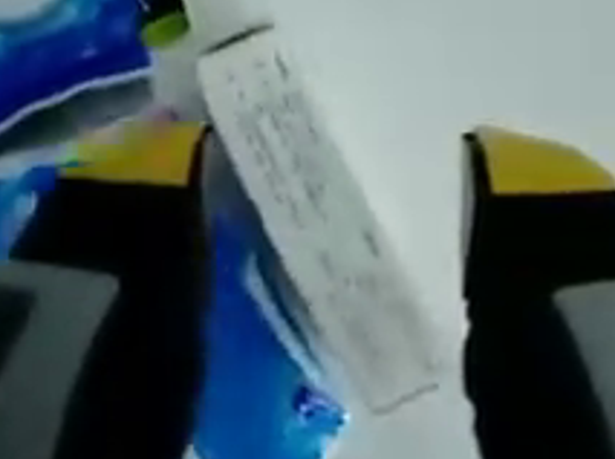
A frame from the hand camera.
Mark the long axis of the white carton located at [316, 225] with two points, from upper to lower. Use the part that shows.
[228, 43] and [416, 397]
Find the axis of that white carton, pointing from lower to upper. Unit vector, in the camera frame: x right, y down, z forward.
[-0.43, -0.88, -0.19]
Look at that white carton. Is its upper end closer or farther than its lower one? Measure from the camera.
Closer.
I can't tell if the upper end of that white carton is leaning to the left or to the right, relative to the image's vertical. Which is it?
To the left.
